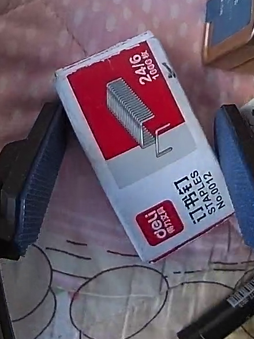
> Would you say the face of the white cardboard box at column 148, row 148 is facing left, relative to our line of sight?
no
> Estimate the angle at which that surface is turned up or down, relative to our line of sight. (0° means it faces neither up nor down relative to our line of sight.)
down by 3°
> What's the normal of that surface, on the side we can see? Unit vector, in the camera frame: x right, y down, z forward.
x=0.14, y=0.11, z=-0.98
